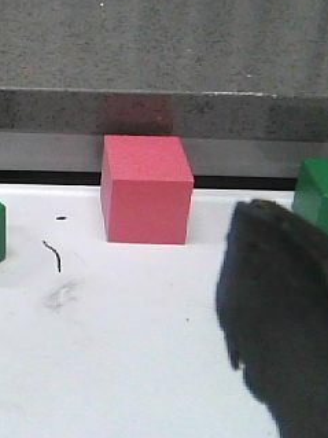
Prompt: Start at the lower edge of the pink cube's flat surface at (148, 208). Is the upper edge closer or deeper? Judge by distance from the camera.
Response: closer

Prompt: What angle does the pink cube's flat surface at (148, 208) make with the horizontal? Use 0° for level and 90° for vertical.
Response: 90 degrees

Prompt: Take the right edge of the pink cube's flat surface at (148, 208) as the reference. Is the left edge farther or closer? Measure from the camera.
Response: closer

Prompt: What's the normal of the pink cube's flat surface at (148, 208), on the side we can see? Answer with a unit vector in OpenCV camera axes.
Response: (0.13, 0.64, -0.76)

